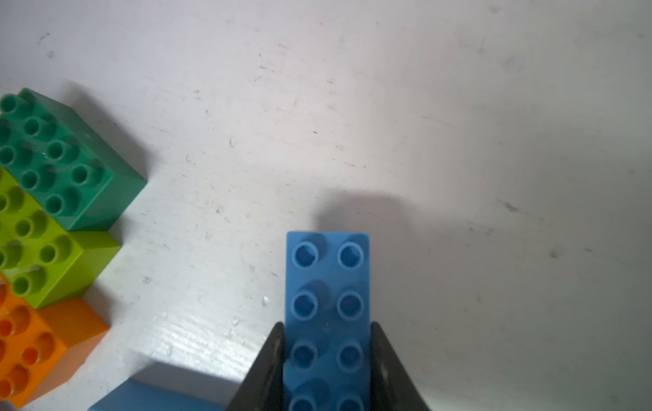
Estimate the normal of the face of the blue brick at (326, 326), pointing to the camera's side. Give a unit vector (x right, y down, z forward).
[0.03, -0.14, -0.99]
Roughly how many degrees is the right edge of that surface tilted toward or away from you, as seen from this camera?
2 degrees away from me
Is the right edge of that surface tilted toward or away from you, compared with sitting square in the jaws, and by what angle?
2 degrees away from me
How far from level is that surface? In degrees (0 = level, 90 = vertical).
5 degrees
